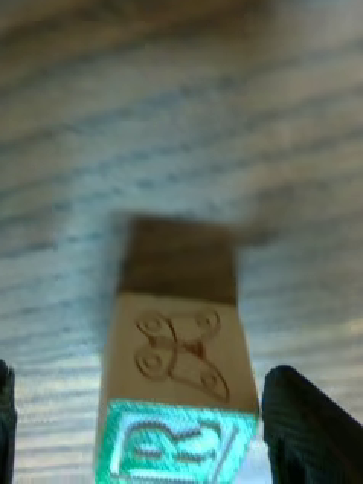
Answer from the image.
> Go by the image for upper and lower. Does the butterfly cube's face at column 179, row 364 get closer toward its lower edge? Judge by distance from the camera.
yes
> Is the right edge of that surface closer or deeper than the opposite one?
deeper
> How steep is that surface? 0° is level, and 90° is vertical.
89 degrees
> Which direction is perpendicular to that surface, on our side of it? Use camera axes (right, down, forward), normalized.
[0.17, -0.79, -0.58]
